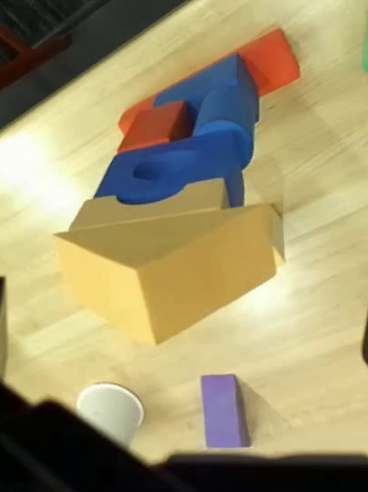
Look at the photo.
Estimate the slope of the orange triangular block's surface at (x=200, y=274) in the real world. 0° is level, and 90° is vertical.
47°
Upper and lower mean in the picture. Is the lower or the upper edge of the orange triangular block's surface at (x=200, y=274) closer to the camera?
Upper
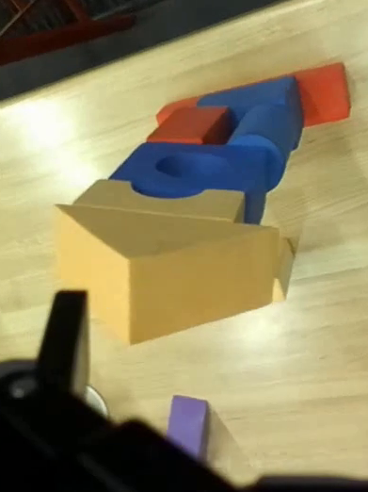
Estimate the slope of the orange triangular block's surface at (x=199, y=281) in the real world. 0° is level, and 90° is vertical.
47°
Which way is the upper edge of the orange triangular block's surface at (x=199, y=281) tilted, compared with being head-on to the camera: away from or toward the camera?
Toward
